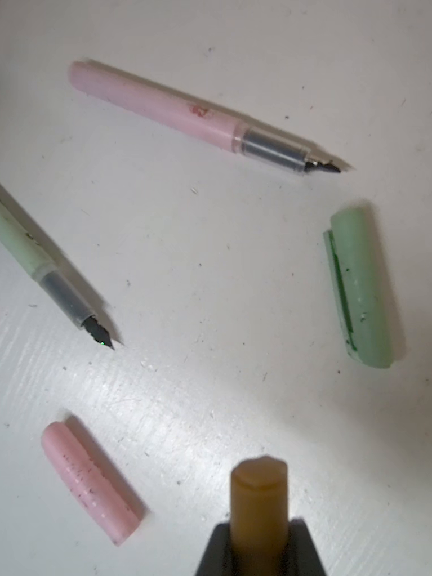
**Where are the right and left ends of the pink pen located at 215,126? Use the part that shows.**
340,173 and 68,71

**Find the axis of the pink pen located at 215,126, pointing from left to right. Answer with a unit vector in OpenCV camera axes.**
x=0.90, y=0.36, z=-0.25

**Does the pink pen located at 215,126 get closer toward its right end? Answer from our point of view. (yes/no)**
yes

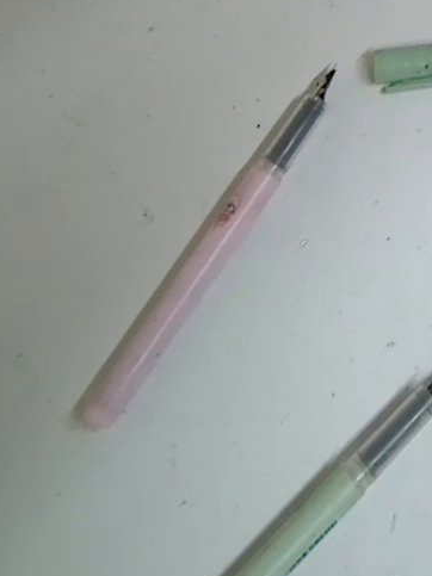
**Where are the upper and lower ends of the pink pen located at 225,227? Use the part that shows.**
335,69 and 87,426

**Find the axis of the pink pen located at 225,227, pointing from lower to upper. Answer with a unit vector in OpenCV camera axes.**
x=0.53, y=-0.85, z=0.04

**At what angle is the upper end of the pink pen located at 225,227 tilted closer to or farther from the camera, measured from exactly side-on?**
5 degrees farther

